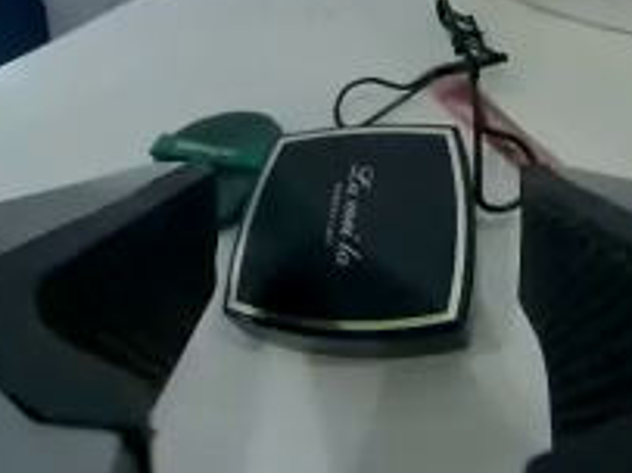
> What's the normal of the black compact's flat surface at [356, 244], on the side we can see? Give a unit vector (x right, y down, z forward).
x=-0.28, y=-0.45, z=-0.85
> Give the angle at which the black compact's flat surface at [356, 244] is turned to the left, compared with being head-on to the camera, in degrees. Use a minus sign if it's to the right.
14
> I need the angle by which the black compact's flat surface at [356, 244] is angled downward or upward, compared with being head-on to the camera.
Upward by 26 degrees.
